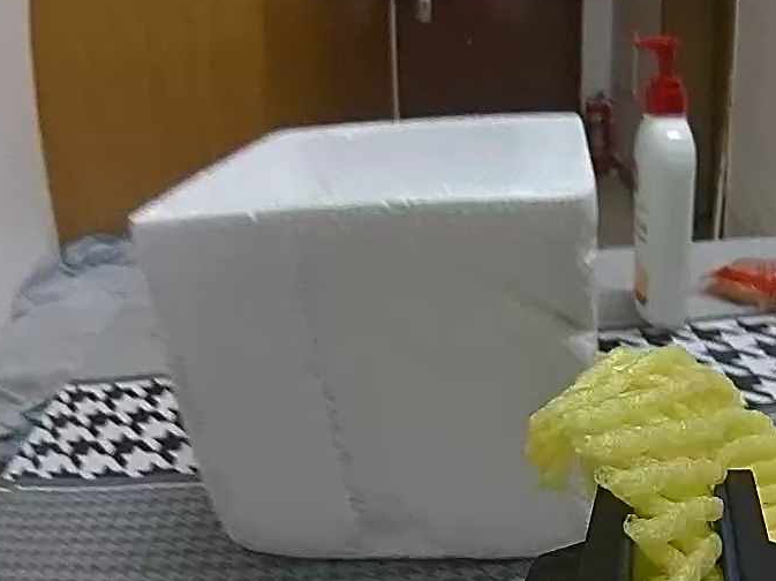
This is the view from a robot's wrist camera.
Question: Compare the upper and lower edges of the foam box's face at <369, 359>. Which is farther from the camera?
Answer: Lower.

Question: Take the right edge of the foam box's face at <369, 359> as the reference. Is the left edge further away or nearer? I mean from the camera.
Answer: Further away.

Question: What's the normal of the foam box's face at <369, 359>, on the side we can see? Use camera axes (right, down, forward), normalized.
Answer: x=-0.19, y=0.39, z=-0.90

